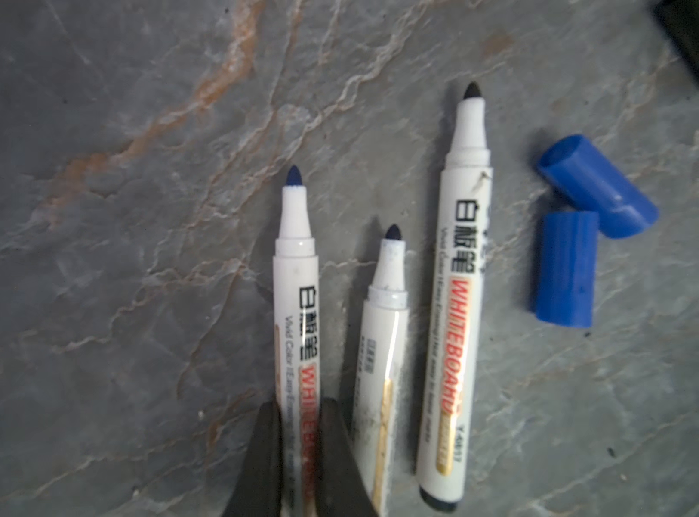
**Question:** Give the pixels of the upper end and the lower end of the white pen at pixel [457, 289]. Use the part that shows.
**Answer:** [474, 82] and [439, 510]

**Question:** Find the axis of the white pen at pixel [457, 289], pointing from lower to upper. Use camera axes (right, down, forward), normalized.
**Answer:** [0.06, -1.00, -0.06]

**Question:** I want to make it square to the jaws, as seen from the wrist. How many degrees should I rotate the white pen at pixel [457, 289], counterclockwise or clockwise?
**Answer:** Turn it counterclockwise by 3°.

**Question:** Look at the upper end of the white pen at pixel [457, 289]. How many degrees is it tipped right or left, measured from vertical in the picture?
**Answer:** Right by 5°.

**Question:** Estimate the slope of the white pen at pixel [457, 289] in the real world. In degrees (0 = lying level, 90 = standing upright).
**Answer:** 2°.

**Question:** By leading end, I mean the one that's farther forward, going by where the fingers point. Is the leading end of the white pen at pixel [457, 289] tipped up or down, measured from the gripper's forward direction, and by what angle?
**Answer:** Up by 67°.

